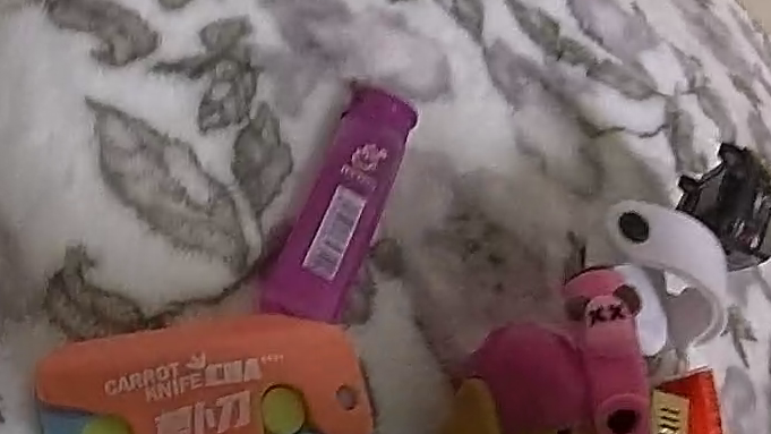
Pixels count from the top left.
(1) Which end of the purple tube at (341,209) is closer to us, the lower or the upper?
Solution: lower
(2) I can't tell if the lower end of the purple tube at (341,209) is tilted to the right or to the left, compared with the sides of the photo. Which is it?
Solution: left
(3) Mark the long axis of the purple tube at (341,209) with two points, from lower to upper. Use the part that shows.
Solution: (290,324) and (389,93)
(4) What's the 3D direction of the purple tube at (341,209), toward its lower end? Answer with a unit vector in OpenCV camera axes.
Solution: [-0.31, 0.74, -0.59]
